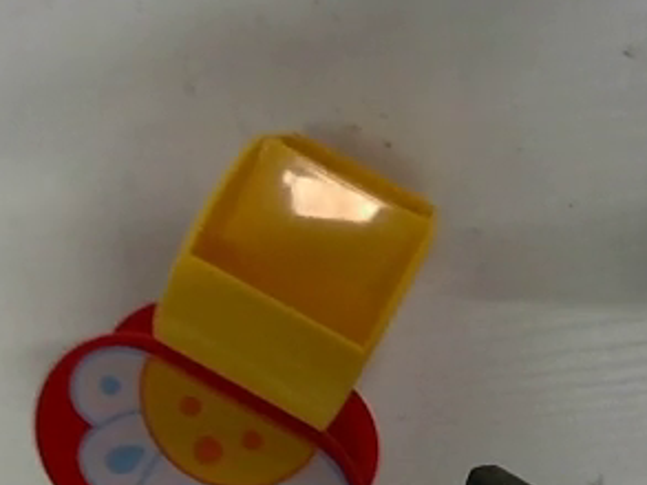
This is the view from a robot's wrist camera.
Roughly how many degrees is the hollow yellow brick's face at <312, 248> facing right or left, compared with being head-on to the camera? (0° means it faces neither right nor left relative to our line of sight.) Right by 8°
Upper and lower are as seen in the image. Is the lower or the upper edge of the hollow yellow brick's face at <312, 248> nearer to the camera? Lower
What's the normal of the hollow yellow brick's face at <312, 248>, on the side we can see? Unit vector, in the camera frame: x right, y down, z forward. (0.14, -0.34, -0.93)
